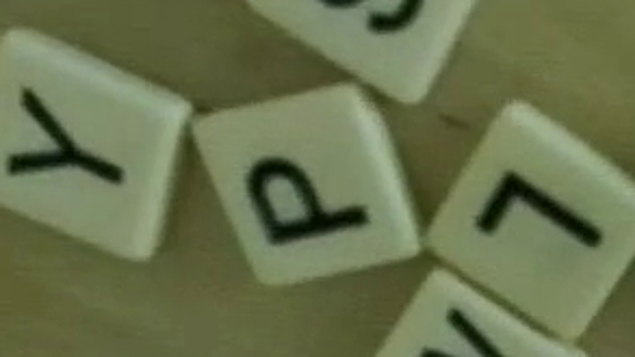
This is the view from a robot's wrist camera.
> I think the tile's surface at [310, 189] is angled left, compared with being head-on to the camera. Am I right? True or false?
true
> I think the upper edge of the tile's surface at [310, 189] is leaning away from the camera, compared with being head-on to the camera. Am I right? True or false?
false
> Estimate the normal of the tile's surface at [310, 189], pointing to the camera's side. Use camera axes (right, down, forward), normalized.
x=-0.41, y=0.25, z=-0.87
